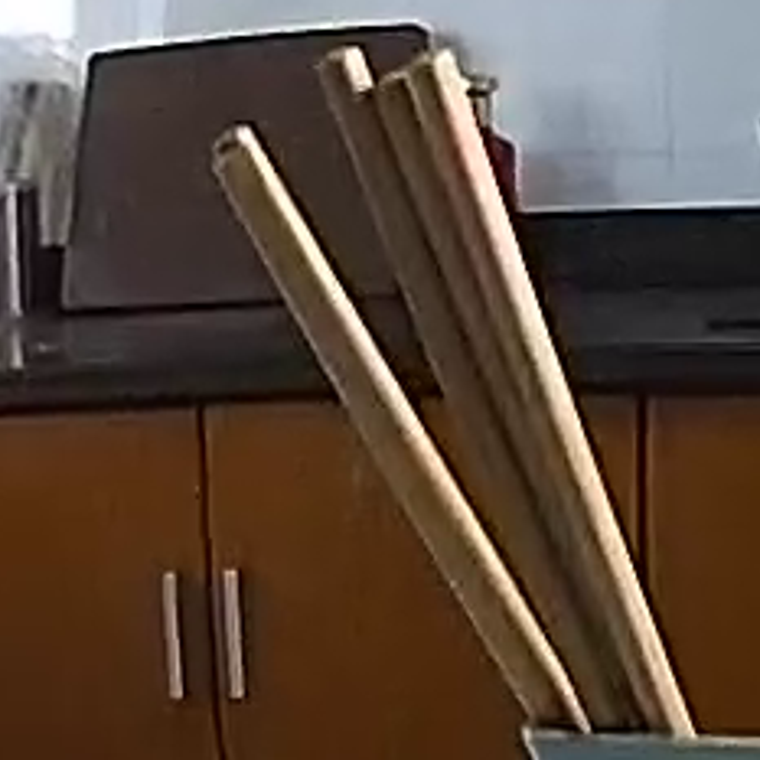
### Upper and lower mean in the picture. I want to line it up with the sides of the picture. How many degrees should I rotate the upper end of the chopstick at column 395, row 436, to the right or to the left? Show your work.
Ends: upper column 228, row 132; lower column 572, row 737
Result: turn it 30 deg right

